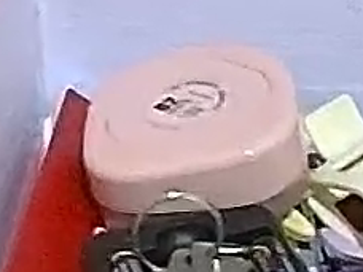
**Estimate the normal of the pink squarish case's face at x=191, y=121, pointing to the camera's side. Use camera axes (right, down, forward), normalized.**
x=-0.20, y=-0.79, z=-0.58

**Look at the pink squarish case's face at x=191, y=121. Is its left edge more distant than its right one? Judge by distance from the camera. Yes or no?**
Yes

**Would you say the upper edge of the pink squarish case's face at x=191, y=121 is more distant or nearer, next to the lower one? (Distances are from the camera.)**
More distant

